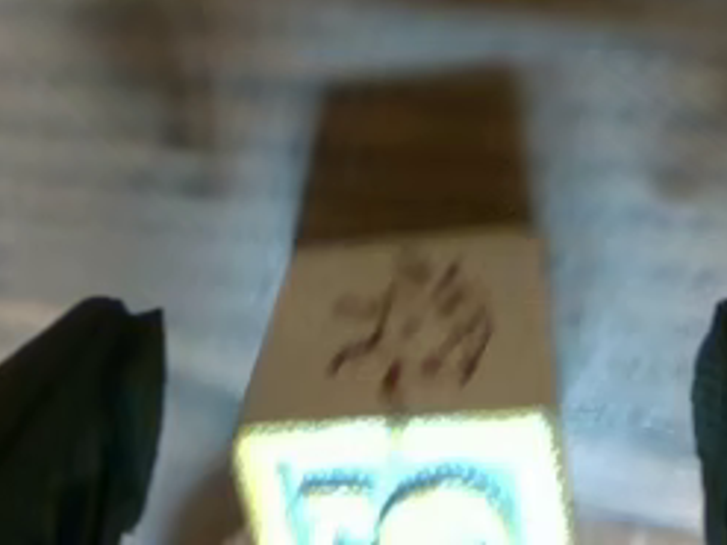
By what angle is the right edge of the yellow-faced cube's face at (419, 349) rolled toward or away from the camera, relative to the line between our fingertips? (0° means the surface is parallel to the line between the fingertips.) Toward by 8°.
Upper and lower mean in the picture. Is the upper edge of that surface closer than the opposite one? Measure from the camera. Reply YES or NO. NO
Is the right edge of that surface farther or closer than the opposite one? Closer.
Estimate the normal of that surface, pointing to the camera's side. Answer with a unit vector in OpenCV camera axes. (-0.14, -0.85, -0.51)
